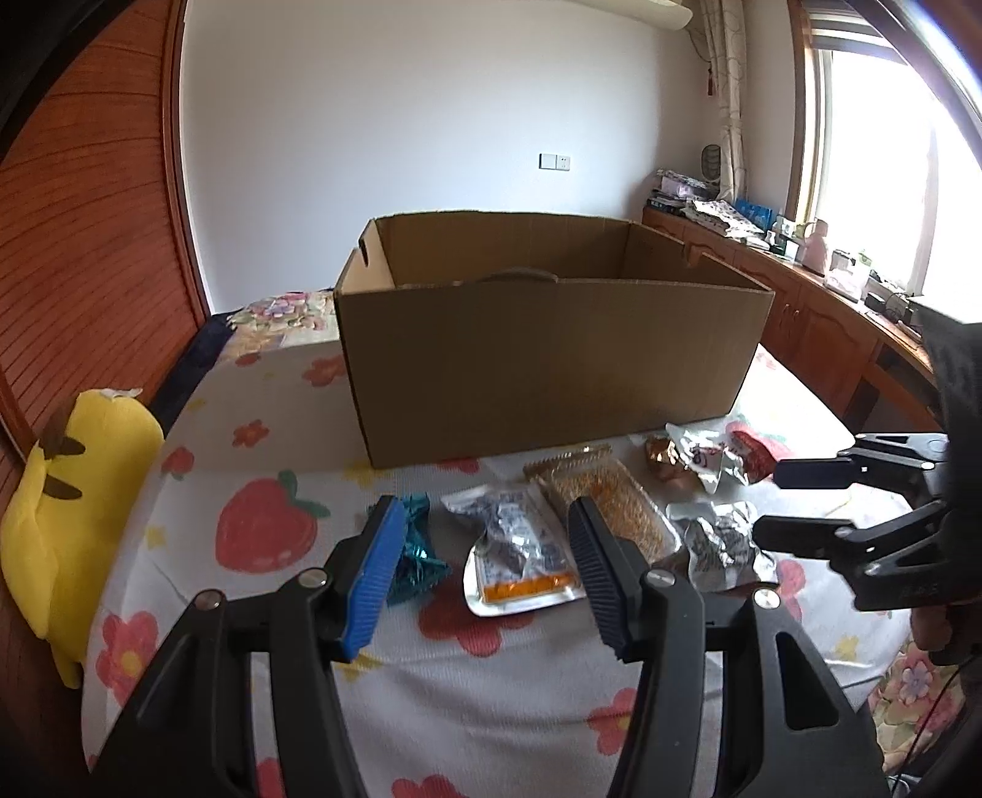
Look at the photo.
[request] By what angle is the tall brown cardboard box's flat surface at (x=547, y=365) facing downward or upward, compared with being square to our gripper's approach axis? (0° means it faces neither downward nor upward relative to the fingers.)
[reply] 25° down.
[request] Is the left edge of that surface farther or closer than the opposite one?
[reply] Closer.
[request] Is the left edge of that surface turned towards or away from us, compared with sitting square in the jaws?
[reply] Towards.
